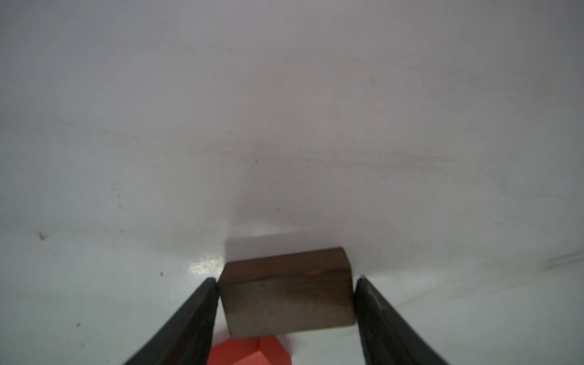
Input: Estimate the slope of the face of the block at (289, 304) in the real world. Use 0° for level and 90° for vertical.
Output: 1 degree.
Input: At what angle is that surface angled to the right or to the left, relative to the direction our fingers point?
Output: 3 degrees left.
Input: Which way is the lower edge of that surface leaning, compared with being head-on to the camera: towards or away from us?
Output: Away.
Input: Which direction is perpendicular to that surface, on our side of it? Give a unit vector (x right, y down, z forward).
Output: (-0.01, 0.27, -0.96)
